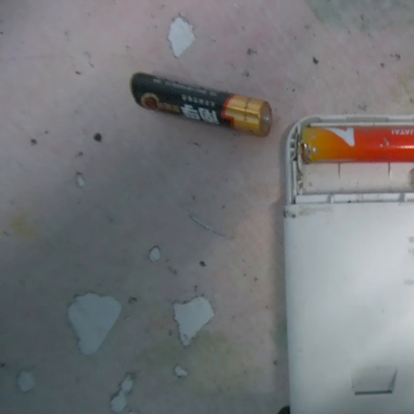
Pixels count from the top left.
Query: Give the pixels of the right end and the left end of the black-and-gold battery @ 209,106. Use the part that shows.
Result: 271,122 and 130,87
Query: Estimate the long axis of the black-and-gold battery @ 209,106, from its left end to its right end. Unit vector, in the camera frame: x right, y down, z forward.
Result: [0.83, 0.18, -0.53]
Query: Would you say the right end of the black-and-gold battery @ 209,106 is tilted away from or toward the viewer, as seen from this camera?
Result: toward
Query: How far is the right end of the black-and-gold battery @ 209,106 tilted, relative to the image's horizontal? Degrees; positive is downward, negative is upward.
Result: 14
